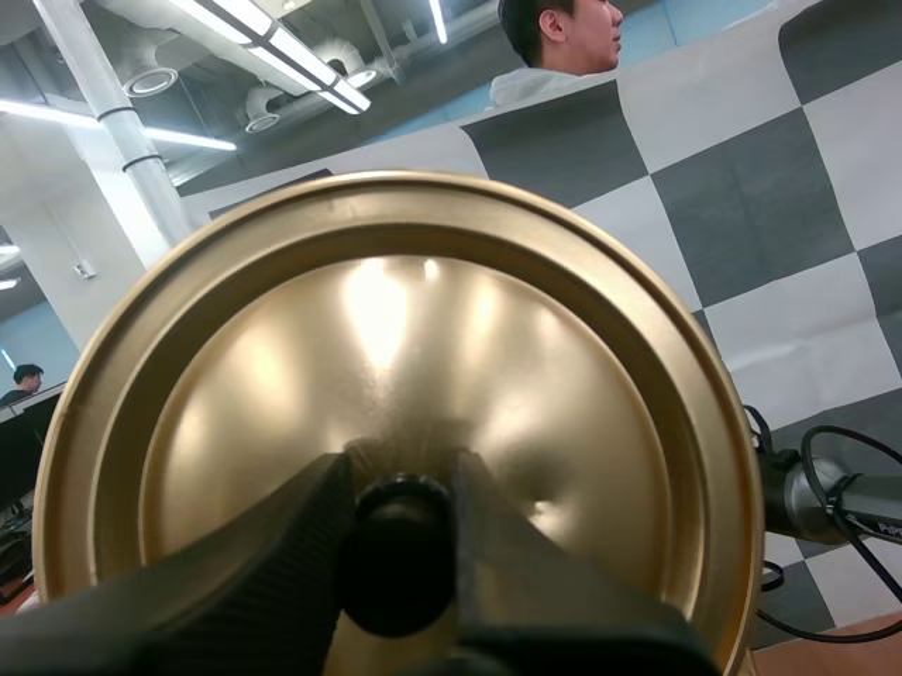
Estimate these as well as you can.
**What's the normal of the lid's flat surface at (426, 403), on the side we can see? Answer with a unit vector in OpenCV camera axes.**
[-0.01, -0.07, -1.00]

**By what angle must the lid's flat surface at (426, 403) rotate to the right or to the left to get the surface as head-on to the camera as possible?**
Turn it 3° right.

